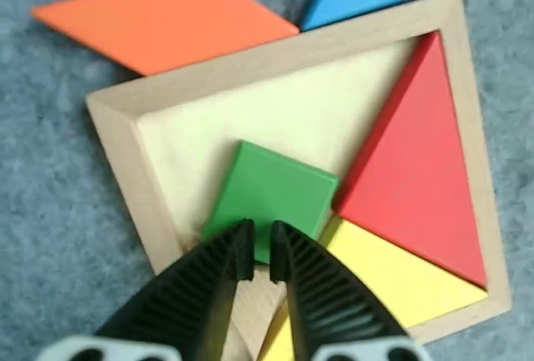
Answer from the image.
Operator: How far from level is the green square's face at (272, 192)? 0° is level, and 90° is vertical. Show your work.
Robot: Normal (right, down, forward): [0.13, 0.22, -0.97]
Up: [0.15, 0.22, -0.96]
Result: 1°.
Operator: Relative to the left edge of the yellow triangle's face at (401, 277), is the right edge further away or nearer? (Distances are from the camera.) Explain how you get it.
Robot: Normal (right, down, forward): [0.16, 0.24, -0.96]
Result: Further away.
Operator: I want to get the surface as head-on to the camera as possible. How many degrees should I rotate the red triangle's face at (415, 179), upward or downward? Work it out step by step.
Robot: Normal (right, down, forward): [0.17, 0.22, -0.96]
Result: Turn it 14° up.
